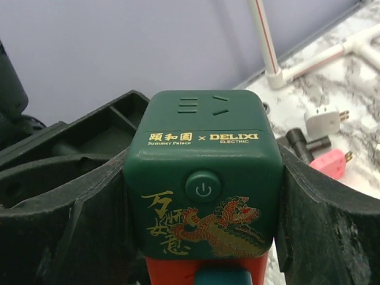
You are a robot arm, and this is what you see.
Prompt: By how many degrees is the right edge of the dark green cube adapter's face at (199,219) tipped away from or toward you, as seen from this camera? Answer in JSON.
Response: {"direction": "toward", "degrees": 2}

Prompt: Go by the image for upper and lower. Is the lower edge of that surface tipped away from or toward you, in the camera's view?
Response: Away.

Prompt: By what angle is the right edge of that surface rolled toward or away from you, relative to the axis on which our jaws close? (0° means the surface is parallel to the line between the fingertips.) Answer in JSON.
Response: {"direction": "away", "degrees": 2}

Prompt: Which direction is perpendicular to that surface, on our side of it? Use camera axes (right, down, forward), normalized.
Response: (-0.05, 0.50, -0.86)

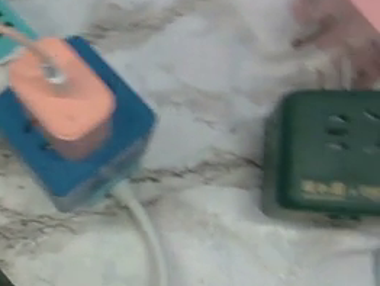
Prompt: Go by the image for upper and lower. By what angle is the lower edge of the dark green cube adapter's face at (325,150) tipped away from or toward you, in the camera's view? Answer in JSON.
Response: {"direction": "toward", "degrees": 11}

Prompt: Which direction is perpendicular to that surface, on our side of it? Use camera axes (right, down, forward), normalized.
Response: (0.02, -0.20, -0.98)

